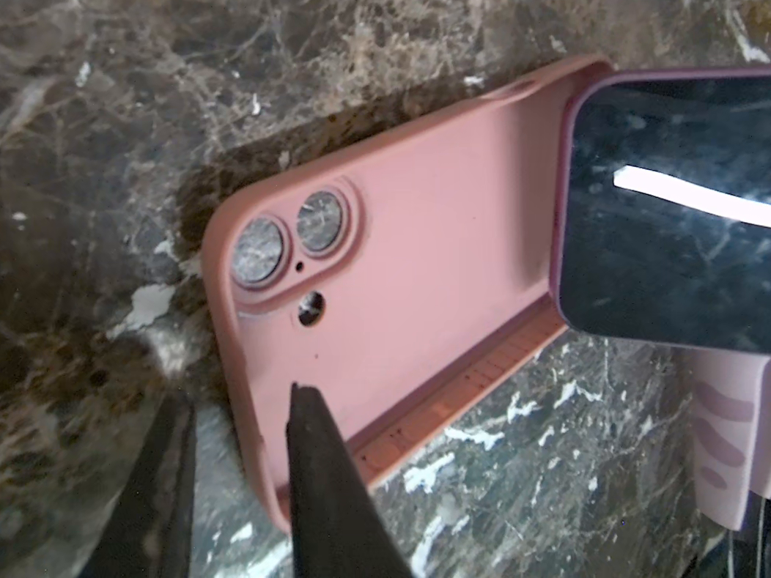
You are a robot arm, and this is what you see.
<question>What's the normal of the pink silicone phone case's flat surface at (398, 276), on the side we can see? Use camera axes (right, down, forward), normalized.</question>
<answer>x=0.68, y=0.30, z=-0.67</answer>
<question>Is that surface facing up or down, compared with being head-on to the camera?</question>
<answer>down</answer>
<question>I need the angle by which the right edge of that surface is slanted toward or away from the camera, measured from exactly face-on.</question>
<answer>46° away</answer>
